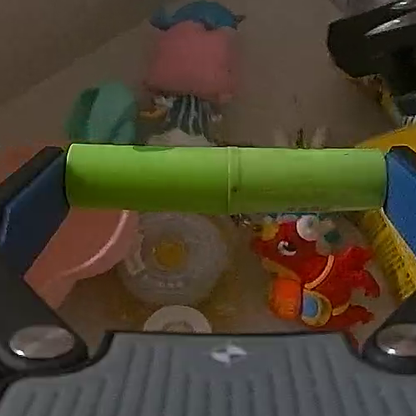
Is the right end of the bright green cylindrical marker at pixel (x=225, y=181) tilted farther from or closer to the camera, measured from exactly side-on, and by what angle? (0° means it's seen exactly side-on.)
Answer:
0 degrees.
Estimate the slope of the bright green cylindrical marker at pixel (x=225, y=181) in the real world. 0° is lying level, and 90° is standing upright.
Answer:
1 degree.
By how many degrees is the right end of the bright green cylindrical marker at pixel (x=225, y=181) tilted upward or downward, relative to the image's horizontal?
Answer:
1 degree down.
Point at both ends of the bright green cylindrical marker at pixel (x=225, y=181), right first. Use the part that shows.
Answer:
(x=385, y=181) and (x=66, y=174)
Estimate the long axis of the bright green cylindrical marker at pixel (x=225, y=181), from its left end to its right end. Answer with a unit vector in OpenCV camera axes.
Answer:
x=1.00, y=0.03, z=-0.02
